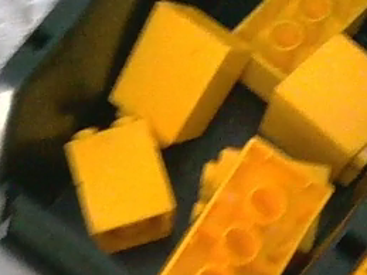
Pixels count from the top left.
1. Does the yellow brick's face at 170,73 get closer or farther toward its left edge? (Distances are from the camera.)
farther
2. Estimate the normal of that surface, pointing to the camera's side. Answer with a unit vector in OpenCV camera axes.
(-0.34, 0.18, -0.92)
